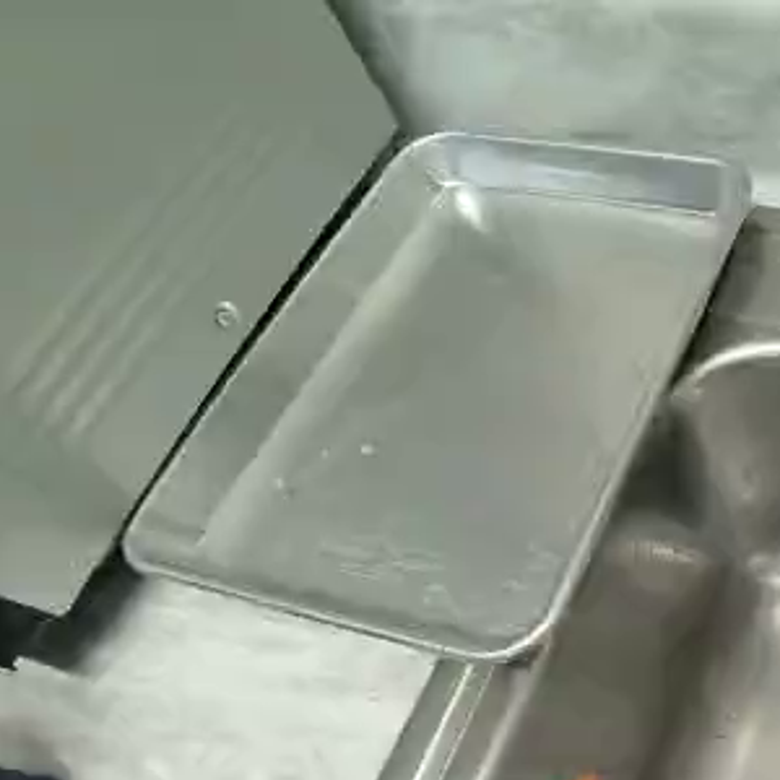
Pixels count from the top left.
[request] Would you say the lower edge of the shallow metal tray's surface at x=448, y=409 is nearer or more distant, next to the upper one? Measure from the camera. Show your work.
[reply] Normal (right, down, forward): [-0.54, -0.62, -0.58]
Result: Nearer.
